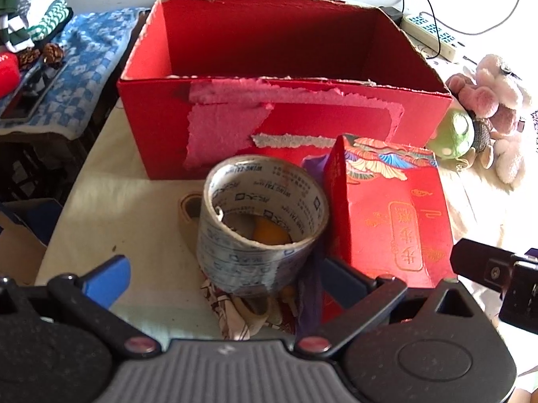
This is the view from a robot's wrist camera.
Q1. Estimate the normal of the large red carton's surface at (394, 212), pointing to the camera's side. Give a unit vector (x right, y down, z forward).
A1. [0.12, -0.51, -0.85]

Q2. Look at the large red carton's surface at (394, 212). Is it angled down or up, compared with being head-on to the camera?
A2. up

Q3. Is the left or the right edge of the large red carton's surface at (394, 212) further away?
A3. the right edge

